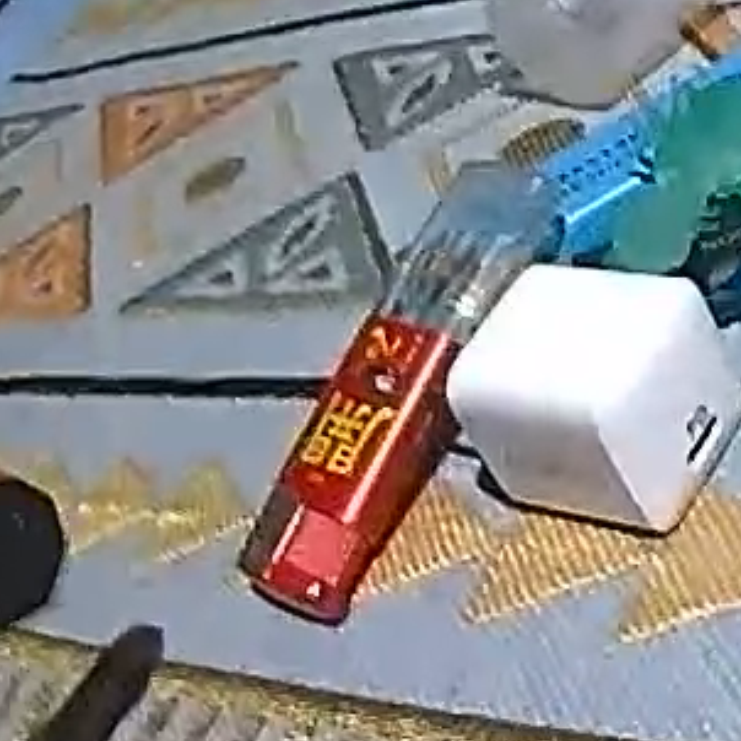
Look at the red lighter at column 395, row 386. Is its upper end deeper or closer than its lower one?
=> Deeper.
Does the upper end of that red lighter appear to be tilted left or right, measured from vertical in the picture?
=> Right.
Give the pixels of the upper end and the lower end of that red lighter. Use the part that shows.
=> column 514, row 166 and column 288, row 611
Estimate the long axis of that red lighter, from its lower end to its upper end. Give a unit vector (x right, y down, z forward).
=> [0.45, -0.83, 0.34]
